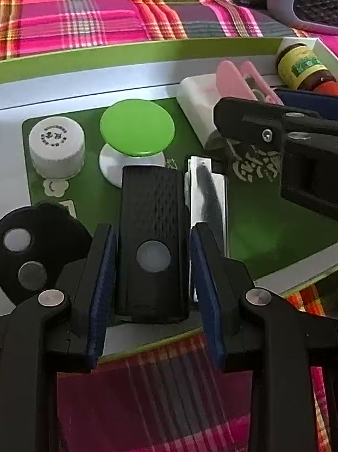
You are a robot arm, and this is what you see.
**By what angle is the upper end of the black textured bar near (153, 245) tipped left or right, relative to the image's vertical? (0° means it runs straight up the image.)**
1° left

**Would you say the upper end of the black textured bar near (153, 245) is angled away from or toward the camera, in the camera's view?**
Away from the camera

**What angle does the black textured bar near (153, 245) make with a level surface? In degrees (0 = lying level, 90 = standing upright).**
2°

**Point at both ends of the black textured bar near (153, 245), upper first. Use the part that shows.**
(152, 165) and (155, 324)

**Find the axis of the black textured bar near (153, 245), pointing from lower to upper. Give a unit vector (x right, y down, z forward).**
[-0.04, -0.90, 0.44]

